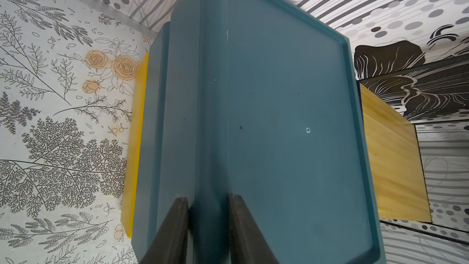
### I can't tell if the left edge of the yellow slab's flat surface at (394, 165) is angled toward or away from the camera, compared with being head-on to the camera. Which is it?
toward

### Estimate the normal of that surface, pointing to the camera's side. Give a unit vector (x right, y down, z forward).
(0.65, -0.07, -0.76)

